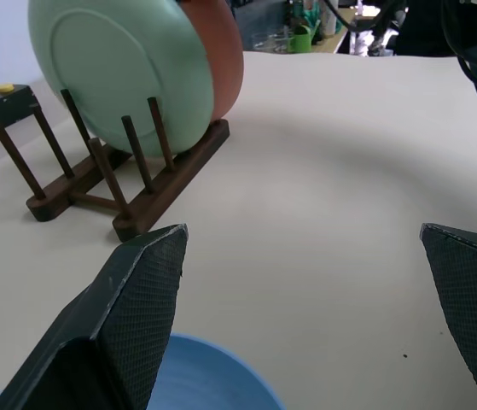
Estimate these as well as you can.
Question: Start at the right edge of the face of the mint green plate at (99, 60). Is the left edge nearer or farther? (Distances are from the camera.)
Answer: Farther.

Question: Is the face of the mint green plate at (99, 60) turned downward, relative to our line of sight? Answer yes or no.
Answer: Yes.

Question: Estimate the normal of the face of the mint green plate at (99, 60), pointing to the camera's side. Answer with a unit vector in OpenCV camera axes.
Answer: [-0.38, 0.63, -0.68]

